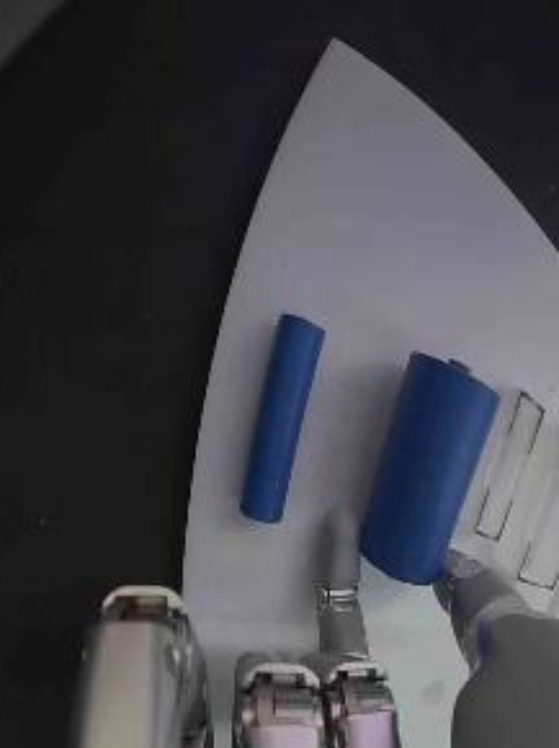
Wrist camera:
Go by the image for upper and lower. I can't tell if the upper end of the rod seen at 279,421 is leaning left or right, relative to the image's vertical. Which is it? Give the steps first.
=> Ends: upper 304,319; lower 260,522
Result: right
